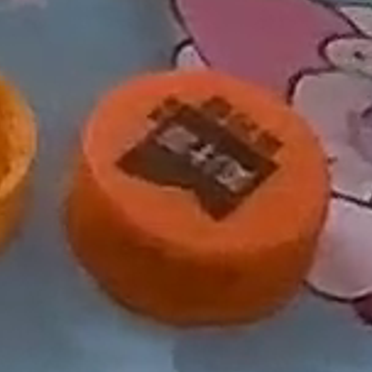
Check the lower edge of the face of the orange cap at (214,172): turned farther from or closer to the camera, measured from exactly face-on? closer
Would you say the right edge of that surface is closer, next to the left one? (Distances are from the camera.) no
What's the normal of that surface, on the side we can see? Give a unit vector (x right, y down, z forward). [0.19, -0.65, -0.73]
